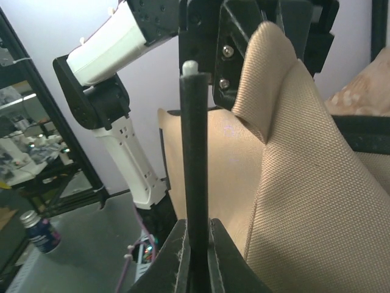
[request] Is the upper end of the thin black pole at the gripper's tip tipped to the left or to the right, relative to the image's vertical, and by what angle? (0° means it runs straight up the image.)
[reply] To the left by 1°
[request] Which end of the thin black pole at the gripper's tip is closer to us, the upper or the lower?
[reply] The upper end
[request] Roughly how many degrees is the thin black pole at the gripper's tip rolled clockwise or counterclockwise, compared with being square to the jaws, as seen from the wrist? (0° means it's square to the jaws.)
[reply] Counterclockwise by 1°
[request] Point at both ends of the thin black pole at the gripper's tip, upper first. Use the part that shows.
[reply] (194, 61) and (199, 292)
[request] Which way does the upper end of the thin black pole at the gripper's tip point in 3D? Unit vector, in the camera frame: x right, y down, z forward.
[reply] x=-0.02, y=-0.95, z=-0.33
